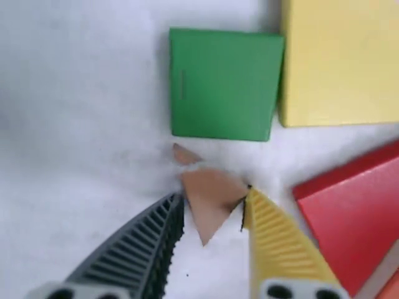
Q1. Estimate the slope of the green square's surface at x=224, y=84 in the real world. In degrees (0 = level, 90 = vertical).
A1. 1 degree

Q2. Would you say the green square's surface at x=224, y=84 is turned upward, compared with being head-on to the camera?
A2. No

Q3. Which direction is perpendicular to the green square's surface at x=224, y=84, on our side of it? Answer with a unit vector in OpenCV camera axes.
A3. [-0.01, 0.42, -0.91]

